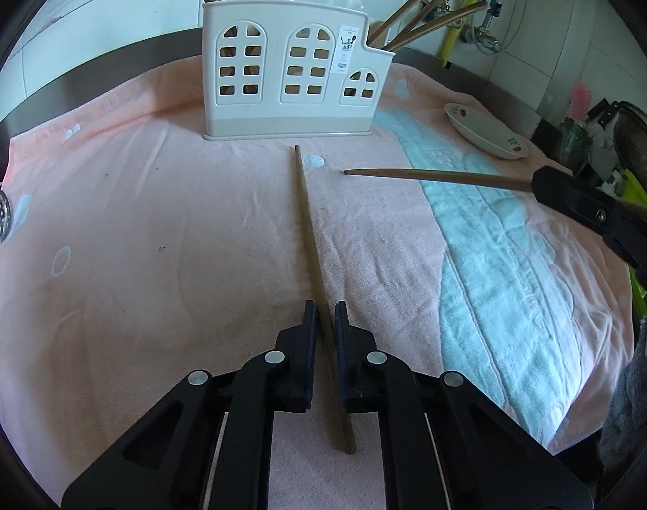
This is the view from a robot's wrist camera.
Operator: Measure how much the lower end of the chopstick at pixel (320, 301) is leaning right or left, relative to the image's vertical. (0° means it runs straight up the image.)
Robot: 10 deg right
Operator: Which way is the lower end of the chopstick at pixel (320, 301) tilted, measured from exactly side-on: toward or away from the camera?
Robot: Toward the camera
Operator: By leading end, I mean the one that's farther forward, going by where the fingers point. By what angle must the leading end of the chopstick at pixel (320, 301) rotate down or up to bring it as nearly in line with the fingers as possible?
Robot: Turn it 39 deg down
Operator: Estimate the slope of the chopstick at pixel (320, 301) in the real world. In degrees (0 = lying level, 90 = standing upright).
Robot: 0 deg
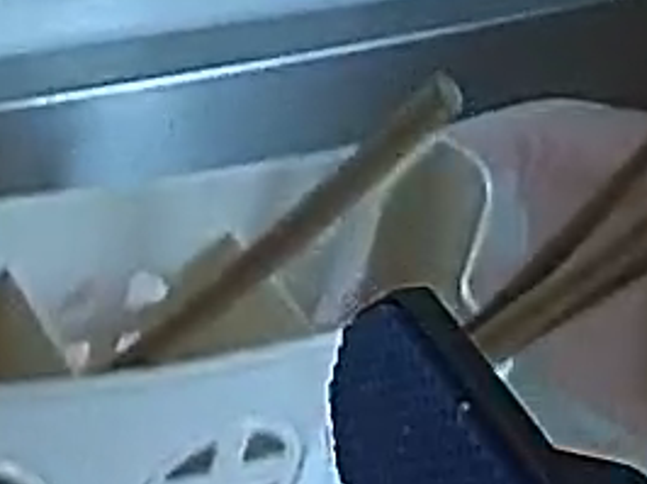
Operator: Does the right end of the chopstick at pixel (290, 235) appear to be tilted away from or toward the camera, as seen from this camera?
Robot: Toward the camera
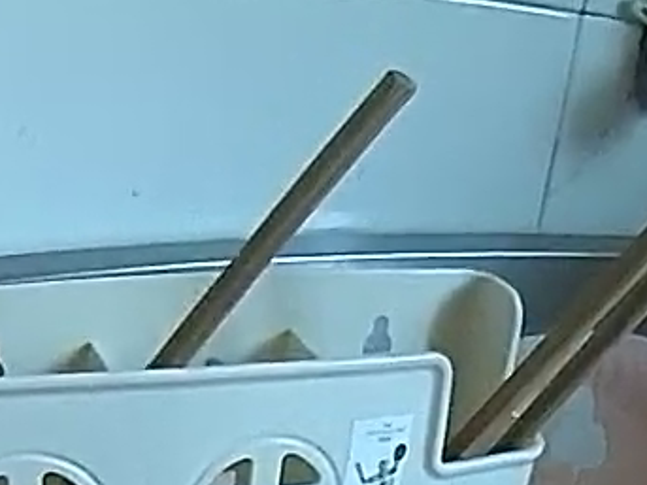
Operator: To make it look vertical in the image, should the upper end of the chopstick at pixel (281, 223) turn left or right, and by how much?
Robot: Turn it 40 deg left
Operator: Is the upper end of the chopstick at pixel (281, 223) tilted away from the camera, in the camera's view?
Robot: Nope
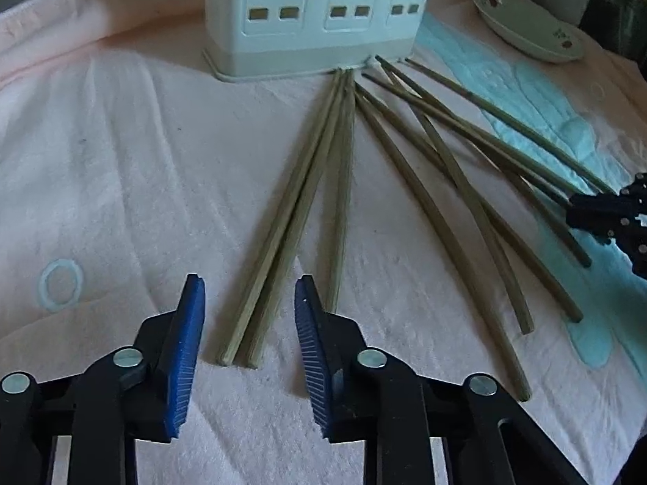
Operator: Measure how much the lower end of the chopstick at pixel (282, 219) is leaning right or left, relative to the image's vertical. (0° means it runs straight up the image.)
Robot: 22 deg left
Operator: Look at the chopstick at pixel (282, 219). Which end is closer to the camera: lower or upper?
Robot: The lower end
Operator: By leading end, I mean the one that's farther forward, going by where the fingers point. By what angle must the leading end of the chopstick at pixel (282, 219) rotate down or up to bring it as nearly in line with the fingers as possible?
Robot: Turn it 35 deg down
